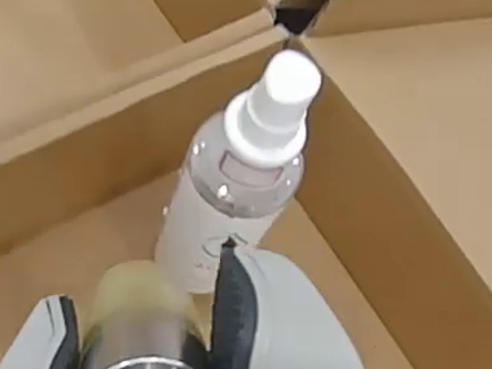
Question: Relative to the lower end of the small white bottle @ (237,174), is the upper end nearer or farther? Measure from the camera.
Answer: nearer

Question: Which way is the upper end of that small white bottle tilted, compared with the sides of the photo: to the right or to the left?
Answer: to the right

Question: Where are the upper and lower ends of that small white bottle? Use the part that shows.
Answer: (310,58) and (168,282)

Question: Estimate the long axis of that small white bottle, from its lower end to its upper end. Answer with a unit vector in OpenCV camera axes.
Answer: x=0.37, y=-0.55, z=-0.75

